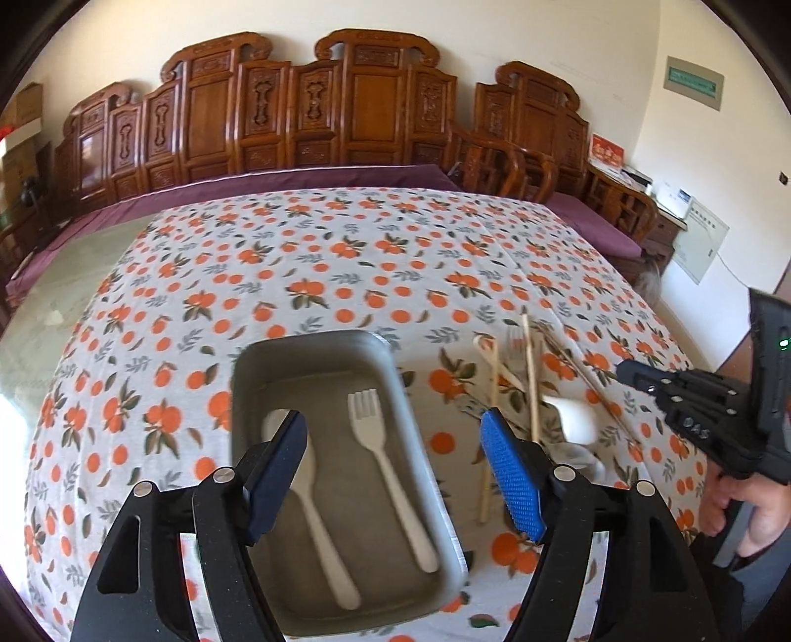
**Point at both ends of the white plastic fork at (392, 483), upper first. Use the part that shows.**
(355, 392) and (434, 571)

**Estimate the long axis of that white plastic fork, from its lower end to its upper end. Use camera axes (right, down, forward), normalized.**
(-0.38, -0.68, 0.62)

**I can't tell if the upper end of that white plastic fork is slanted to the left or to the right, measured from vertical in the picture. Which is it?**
To the left.

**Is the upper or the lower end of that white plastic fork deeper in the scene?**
The upper end.

